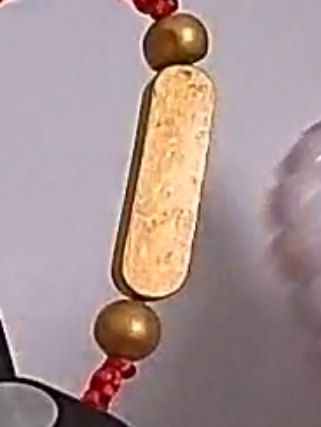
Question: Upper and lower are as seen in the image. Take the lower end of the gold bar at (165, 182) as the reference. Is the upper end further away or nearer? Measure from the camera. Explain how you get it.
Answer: Ends: upper (182, 64); lower (145, 300)
Axis, lower to upper (right, down, forward): [0.15, -0.98, 0.16]
Result: Further away.

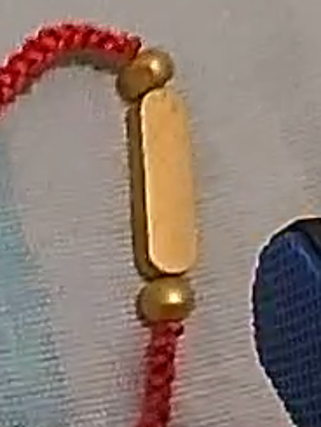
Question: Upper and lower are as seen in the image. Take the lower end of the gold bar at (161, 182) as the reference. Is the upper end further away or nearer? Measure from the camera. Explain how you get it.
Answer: Ends: upper (156, 87); lower (165, 277)
Axis, lower to upper (right, down, forward): [-0.05, -0.97, 0.24]
Result: Further away.

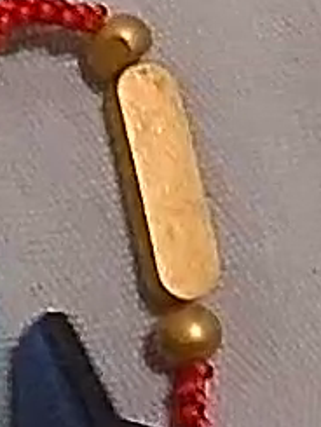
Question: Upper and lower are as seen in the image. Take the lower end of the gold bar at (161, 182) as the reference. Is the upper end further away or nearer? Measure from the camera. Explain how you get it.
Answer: Ends: upper (134, 63); lower (186, 302)
Axis, lower to upper (right, down, forward): [-0.21, -0.94, 0.28]
Result: Further away.

